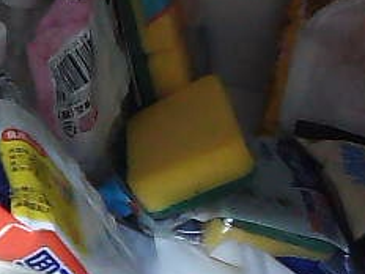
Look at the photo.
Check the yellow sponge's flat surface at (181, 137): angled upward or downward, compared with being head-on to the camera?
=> upward
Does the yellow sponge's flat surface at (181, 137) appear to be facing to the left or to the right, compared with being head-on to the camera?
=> to the left
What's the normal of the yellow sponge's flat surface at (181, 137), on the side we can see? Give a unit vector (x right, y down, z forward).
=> x=-0.40, y=-0.77, z=-0.50
